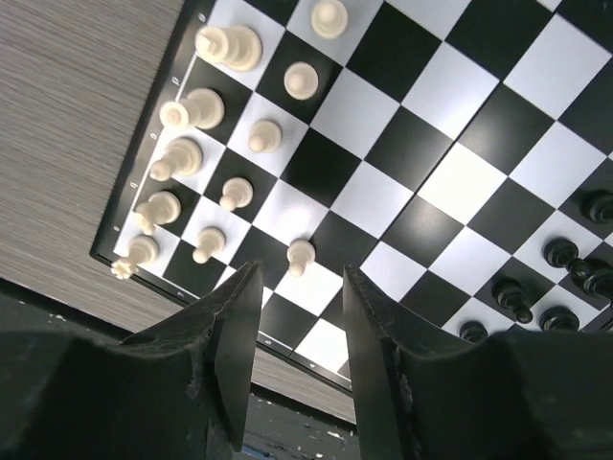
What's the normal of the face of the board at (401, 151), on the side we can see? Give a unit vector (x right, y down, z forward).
(-0.11, 0.40, -0.91)
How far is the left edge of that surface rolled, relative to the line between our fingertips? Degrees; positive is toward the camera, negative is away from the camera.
-6
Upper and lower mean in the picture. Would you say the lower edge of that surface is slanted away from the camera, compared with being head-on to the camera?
yes
